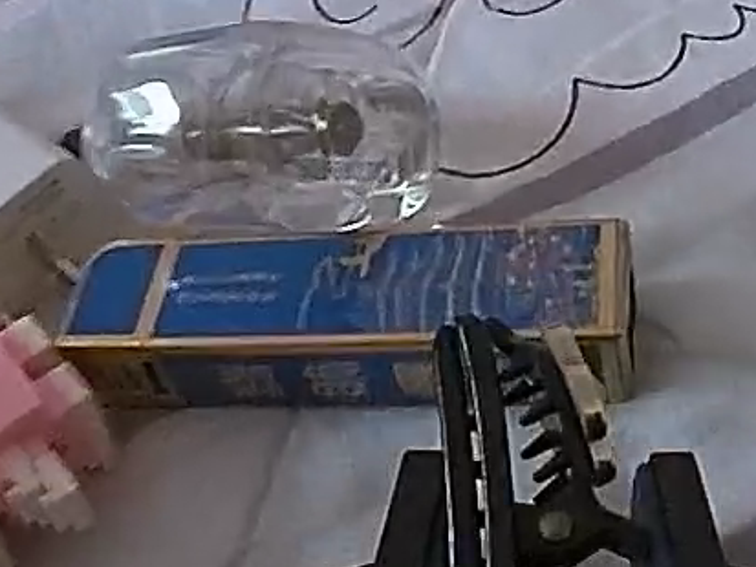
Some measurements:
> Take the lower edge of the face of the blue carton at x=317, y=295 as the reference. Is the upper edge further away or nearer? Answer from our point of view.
Further away
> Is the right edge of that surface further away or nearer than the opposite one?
Nearer
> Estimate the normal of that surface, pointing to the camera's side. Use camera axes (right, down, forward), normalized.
(-0.21, -0.60, -0.77)
